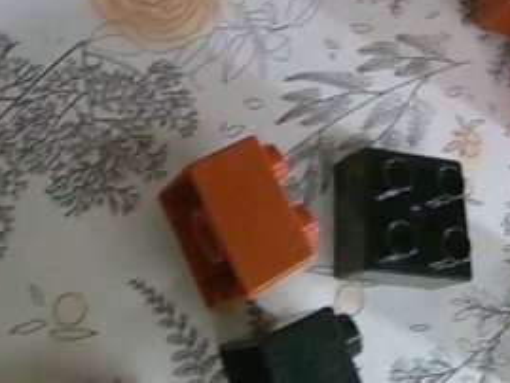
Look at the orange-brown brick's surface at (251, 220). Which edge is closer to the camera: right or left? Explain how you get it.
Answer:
Normal (right, down, forward): [0.30, -0.21, -0.93]
Result: left
